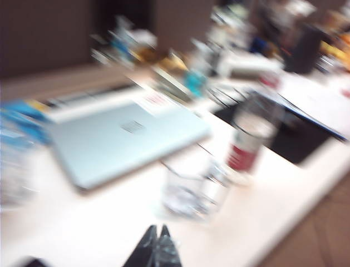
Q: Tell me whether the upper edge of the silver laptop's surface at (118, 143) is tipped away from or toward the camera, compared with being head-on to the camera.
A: Away
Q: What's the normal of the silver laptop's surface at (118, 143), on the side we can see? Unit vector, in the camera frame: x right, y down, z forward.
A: x=0.08, y=-0.81, z=-0.58
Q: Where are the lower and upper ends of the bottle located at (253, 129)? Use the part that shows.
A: (233, 181) and (275, 73)
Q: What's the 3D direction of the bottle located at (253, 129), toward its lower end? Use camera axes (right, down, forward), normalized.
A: x=-0.17, y=0.84, z=0.51
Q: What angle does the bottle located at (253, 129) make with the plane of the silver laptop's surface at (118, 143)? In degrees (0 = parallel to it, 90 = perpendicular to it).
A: 83°
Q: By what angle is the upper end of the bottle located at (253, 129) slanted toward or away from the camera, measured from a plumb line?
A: 7° away
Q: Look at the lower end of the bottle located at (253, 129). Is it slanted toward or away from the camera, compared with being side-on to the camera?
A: Away
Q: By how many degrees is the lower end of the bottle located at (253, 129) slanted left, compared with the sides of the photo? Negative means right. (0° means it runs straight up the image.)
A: 21
